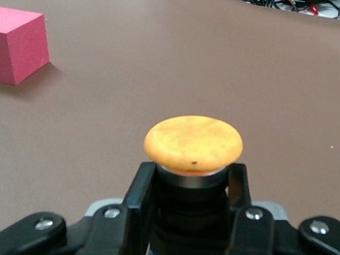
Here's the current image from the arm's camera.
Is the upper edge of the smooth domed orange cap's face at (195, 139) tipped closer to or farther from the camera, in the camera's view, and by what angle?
farther by 58 deg
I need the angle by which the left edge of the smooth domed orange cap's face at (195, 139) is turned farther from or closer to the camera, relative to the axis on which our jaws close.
closer by 5 deg
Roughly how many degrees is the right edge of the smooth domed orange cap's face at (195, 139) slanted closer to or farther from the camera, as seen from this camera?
farther by 4 deg
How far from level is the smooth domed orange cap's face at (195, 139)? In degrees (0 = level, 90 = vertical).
7 deg
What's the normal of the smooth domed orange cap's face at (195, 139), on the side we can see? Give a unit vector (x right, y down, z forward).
x=0.01, y=-0.87, z=-0.50
